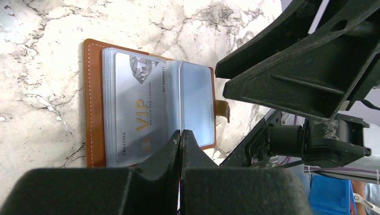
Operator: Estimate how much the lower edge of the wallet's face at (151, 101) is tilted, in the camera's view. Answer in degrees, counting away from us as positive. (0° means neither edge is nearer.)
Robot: -4
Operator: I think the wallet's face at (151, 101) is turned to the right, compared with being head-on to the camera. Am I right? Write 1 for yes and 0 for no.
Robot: 1
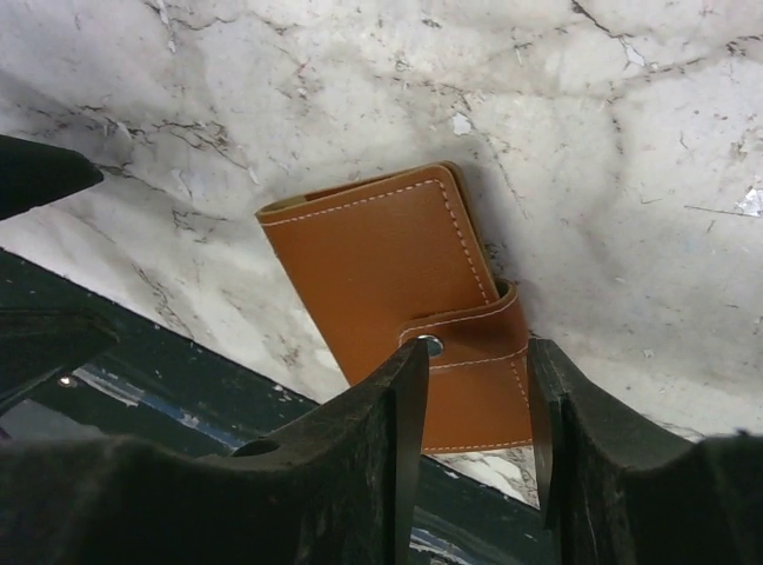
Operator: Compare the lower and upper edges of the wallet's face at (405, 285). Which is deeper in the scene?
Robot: lower
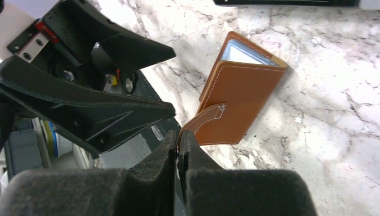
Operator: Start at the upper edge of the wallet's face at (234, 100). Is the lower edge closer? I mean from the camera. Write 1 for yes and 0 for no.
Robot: 0
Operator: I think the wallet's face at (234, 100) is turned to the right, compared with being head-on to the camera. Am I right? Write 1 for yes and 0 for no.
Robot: 1
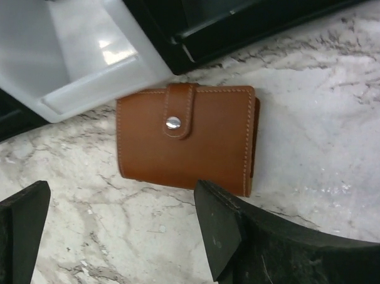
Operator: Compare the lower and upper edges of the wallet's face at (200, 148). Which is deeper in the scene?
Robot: lower
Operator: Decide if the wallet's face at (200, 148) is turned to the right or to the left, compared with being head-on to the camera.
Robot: left
